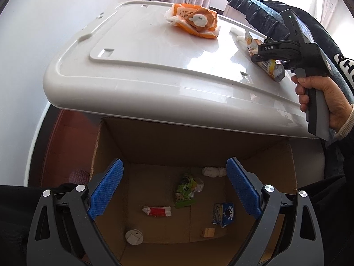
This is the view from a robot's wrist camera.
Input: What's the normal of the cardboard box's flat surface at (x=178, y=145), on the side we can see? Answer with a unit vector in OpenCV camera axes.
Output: (-0.02, 0.91, -0.41)
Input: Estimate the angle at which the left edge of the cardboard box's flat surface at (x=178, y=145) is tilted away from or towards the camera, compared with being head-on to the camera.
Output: 3 deg away from the camera.
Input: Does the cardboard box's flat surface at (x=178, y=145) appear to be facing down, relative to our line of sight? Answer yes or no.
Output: Yes.
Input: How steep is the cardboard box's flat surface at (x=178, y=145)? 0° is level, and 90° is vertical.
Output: 90 deg.
